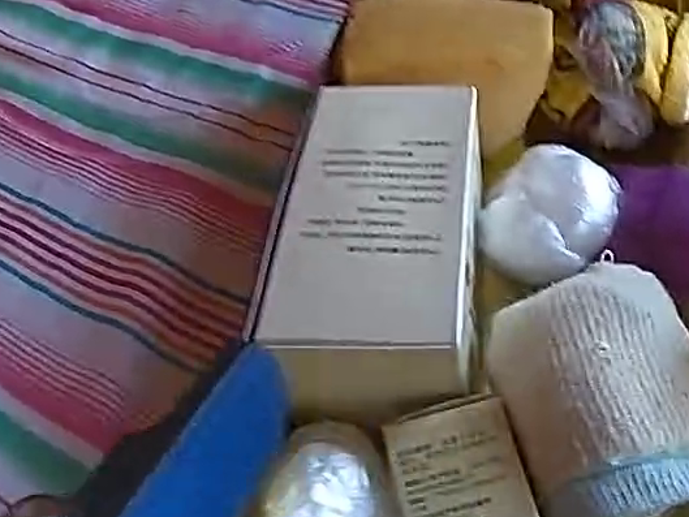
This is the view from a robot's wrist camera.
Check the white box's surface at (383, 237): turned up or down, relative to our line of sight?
Up.
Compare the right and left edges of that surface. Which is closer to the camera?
The right edge.
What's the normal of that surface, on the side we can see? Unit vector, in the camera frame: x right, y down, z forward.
[-0.17, -0.63, -0.76]
